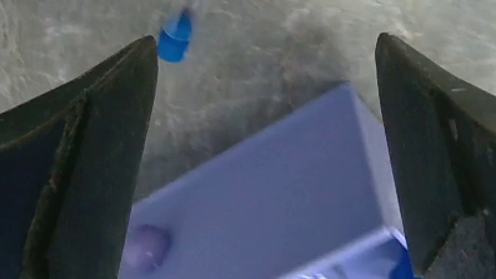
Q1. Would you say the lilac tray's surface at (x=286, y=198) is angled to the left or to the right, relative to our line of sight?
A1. Left.

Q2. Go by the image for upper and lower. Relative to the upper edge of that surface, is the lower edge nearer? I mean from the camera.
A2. Yes.

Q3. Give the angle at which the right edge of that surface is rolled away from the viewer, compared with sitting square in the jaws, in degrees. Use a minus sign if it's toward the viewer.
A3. -37

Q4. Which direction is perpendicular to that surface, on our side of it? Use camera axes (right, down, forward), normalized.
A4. x=-0.62, y=-0.58, z=-0.52

